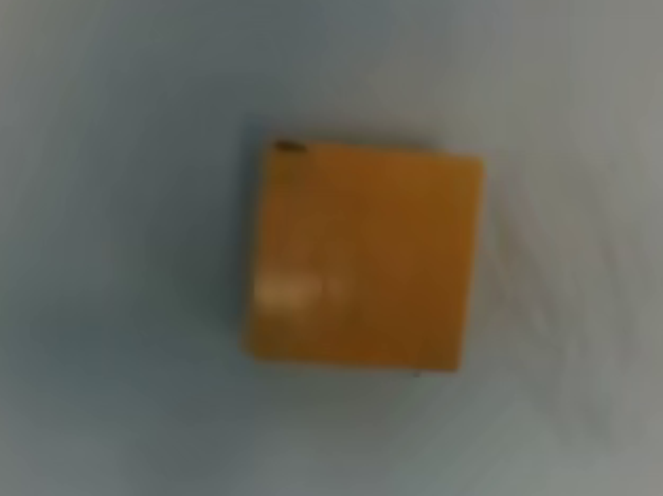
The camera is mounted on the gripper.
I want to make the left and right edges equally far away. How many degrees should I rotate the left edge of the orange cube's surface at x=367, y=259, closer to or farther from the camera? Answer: Turn it farther from the camera by 5 degrees
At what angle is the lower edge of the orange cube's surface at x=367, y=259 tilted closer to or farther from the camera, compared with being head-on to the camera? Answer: Farther by 1 degree
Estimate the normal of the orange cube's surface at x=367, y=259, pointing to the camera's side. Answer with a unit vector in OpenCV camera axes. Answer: (0.06, 0.00, -1.00)
